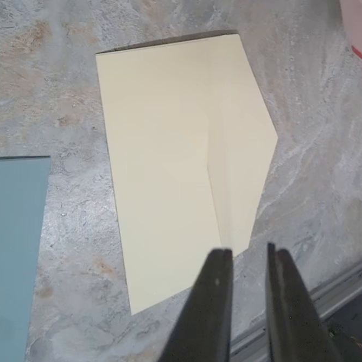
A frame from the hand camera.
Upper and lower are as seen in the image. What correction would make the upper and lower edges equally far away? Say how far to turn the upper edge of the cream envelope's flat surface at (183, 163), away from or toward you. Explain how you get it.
Normal (right, down, forward): x=0.44, y=0.40, z=-0.81
Result: turn it 24° away from me
